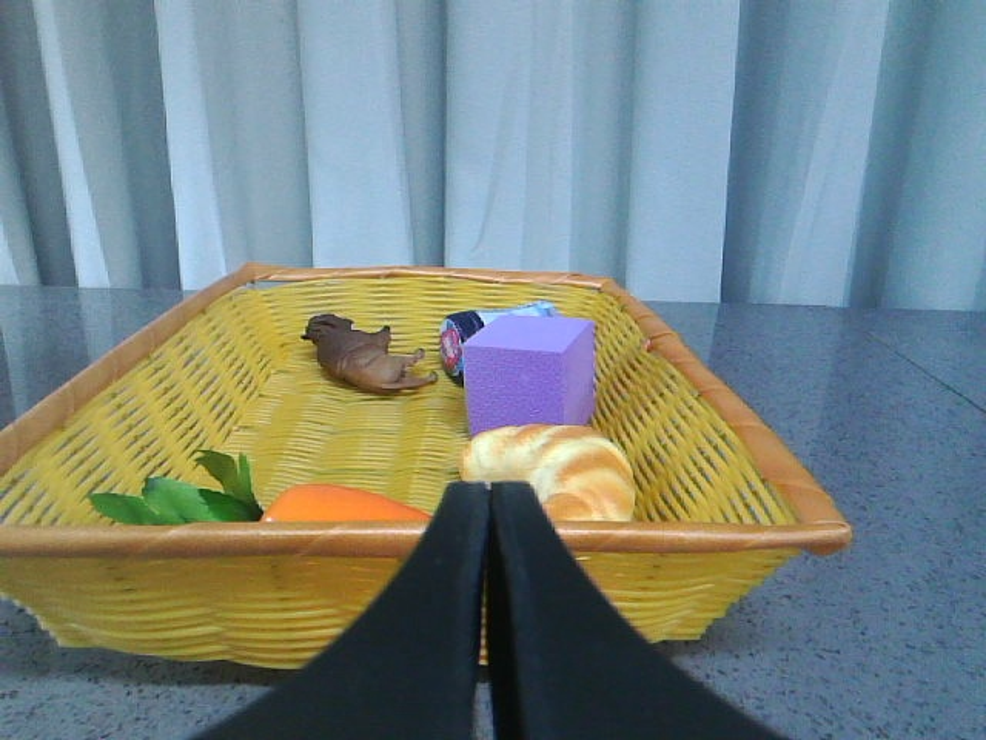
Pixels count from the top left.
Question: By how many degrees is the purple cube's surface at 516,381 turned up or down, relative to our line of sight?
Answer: 23 degrees down.

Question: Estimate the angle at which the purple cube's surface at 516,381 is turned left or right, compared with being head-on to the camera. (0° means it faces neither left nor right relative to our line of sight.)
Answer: 22 degrees left.

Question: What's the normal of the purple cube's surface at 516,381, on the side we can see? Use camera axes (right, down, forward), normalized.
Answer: x=-0.38, y=0.36, z=-0.85

